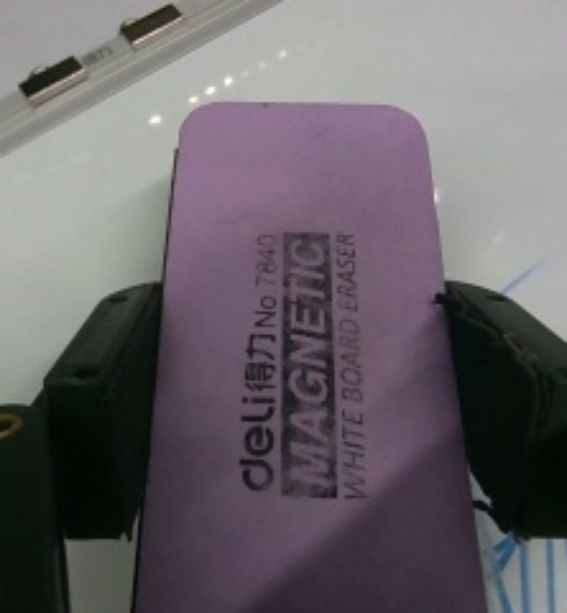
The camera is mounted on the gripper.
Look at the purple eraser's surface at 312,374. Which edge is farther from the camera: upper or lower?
The upper edge.
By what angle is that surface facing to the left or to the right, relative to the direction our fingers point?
To the left by 1°.
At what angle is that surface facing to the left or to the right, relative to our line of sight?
To the right by 5°.
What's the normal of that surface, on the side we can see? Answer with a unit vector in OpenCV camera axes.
(0.04, -0.38, -0.92)
